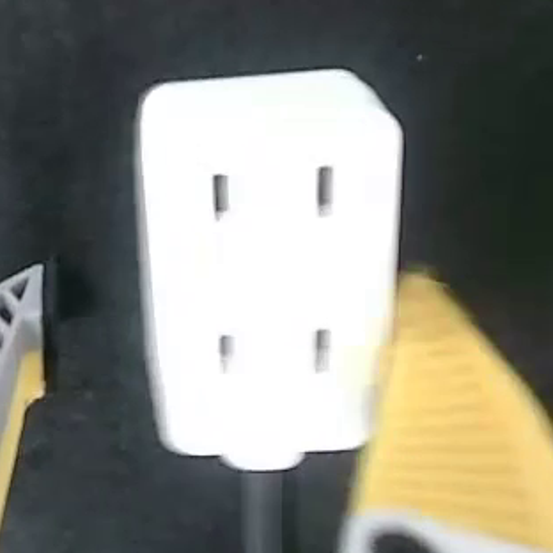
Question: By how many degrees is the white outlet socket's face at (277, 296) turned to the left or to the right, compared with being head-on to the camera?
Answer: 8° right.

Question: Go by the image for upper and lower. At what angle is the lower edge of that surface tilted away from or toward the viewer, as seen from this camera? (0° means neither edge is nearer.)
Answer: 32° away.

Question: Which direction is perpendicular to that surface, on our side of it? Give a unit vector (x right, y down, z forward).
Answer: x=0.12, y=0.51, z=-0.85

